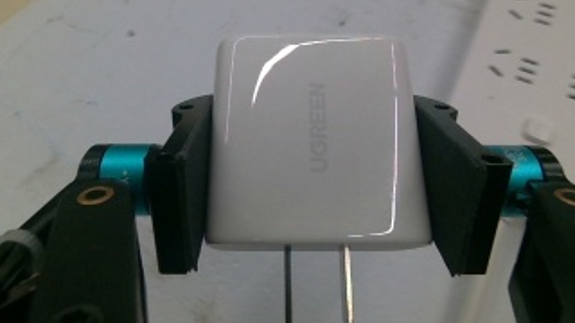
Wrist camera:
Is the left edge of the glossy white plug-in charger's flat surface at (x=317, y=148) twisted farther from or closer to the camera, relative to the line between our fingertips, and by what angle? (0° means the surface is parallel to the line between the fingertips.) Farther from the camera by 3°.
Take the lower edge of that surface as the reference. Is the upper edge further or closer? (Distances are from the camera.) Further.
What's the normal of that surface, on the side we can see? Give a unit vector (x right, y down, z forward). x=-0.02, y=-0.19, z=-0.98
